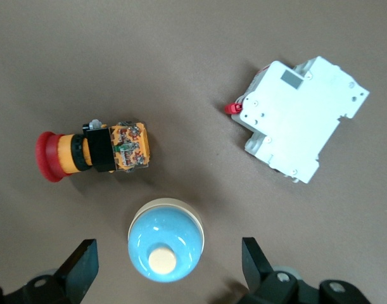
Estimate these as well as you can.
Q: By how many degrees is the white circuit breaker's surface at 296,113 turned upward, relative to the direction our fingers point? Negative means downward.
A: -2
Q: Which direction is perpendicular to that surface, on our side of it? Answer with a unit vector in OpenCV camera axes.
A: x=0.02, y=0.14, z=-0.99
